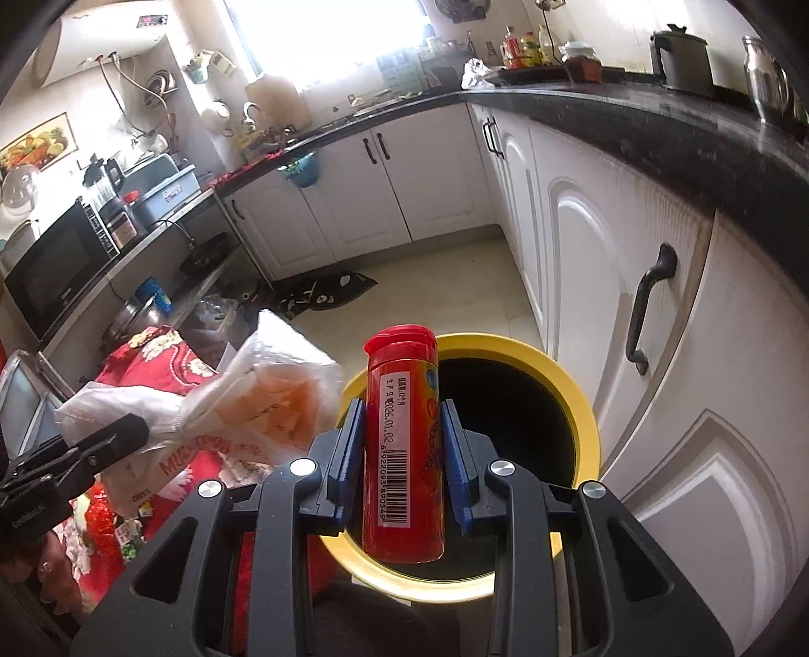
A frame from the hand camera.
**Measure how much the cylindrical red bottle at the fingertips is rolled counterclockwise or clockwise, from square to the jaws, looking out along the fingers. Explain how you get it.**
Ends: upper column 402, row 324; lower column 401, row 564
Axis, lower to upper (right, down, forward): (0.00, -0.87, 0.49)
Fingers: (-0.01, -0.25, 0.97)
Result: 0°

